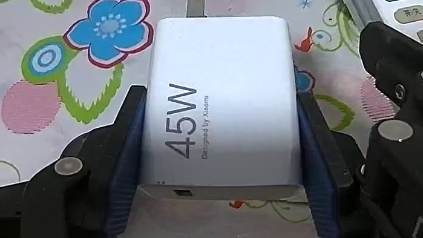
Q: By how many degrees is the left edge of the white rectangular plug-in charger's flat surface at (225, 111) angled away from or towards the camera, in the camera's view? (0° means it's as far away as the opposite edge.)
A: away from the camera by 1°
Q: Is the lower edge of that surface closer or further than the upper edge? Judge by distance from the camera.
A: closer
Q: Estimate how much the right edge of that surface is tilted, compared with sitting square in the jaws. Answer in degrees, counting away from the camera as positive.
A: -2
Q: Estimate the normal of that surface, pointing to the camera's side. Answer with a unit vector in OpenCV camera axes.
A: x=-0.04, y=-0.33, z=-0.94
